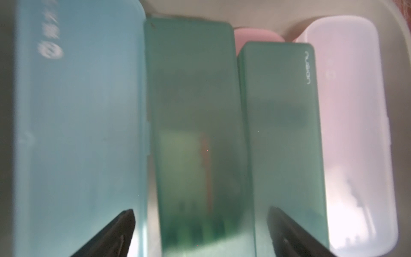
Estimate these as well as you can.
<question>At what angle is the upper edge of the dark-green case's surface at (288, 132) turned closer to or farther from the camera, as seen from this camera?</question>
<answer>4 degrees farther.</answer>
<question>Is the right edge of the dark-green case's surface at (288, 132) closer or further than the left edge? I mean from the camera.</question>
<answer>Further.</answer>
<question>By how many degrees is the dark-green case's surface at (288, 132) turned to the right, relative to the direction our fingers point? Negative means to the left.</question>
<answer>13</answer>
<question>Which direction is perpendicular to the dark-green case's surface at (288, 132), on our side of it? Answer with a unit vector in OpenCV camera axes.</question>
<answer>[0.21, -0.08, -0.97]</answer>
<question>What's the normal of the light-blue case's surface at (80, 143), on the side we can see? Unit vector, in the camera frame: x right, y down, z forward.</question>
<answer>[0.27, -0.06, -0.96]</answer>
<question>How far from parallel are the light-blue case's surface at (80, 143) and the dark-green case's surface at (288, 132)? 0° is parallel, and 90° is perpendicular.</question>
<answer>4 degrees.</answer>
